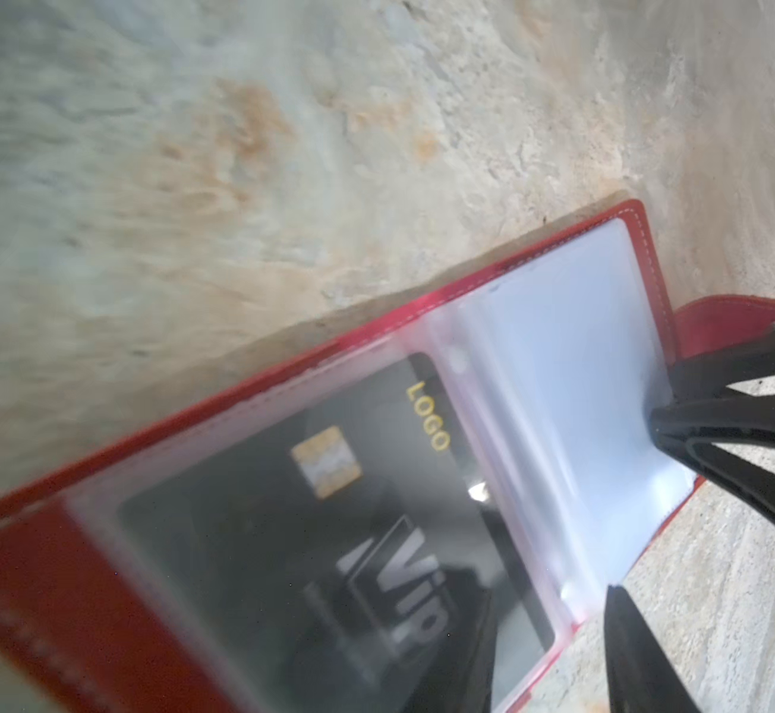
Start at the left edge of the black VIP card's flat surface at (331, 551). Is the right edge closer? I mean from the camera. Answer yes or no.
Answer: no
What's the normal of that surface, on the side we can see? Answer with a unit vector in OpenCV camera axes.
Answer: x=0.24, y=0.00, z=-0.97
